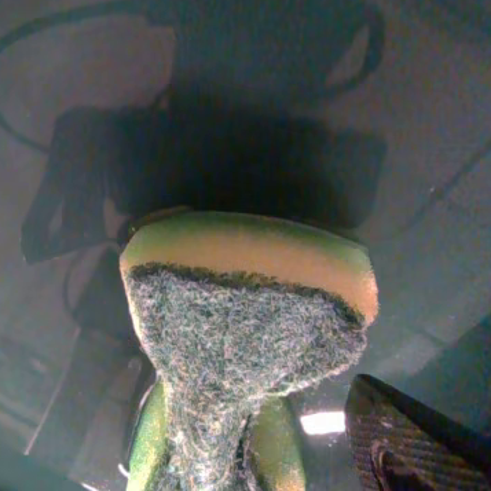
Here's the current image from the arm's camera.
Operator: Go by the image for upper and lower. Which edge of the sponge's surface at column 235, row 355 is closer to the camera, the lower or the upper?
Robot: upper
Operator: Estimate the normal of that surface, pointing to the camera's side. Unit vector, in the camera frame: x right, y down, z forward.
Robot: [0.03, 0.42, -0.91]
